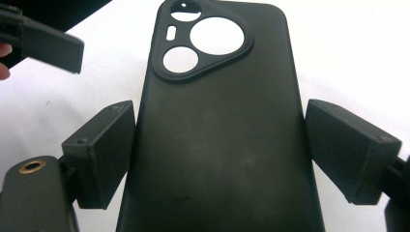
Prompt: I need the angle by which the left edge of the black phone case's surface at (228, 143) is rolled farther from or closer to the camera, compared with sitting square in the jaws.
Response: 1° farther from the camera

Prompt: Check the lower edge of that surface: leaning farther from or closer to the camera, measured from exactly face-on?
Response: closer to the camera

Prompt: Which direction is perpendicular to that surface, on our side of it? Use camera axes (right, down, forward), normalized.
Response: (0.00, -0.39, -0.92)

